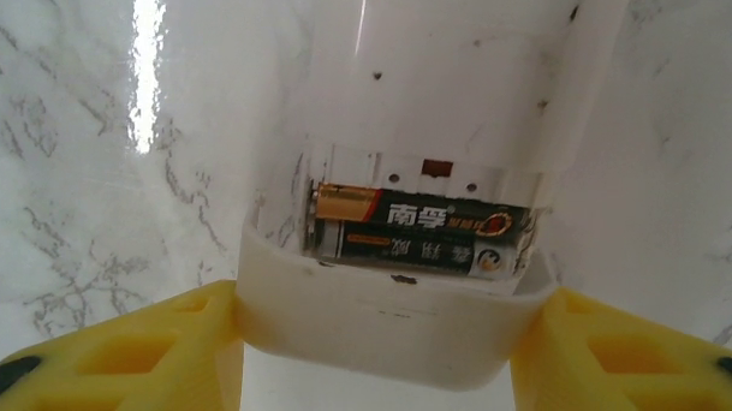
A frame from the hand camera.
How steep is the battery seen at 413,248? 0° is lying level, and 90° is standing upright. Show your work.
Ends: right 515,262; left 314,235
Axis, left to right (right, down, forward): [0.98, 0.14, 0.10]
Up: [0.01, 0.53, -0.85]
Result: 0 degrees

